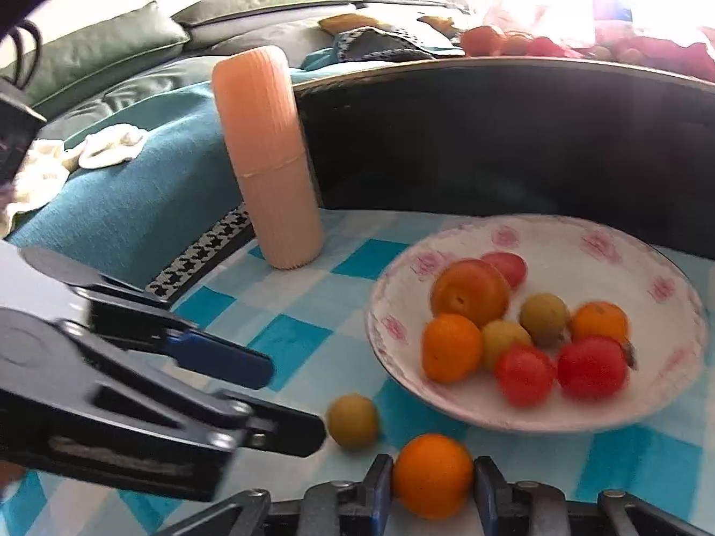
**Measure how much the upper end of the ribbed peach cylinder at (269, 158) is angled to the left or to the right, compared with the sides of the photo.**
15 degrees to the left.

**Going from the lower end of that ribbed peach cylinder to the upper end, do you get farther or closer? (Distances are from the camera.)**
Closer.

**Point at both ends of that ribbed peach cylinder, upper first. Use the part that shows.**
(243, 52) and (301, 266)

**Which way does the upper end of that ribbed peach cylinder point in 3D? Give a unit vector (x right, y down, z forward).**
x=-0.20, y=-0.84, z=-0.51

